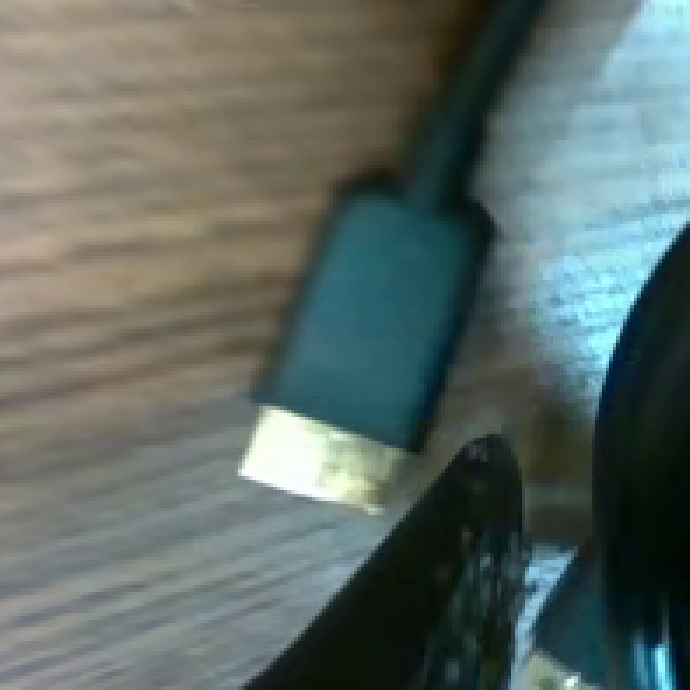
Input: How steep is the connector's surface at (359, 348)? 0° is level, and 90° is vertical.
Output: 19 degrees
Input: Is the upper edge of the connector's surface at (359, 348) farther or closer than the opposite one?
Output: Closer
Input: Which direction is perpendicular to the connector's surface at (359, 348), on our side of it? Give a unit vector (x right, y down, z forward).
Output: [0.07, 0.32, -0.94]
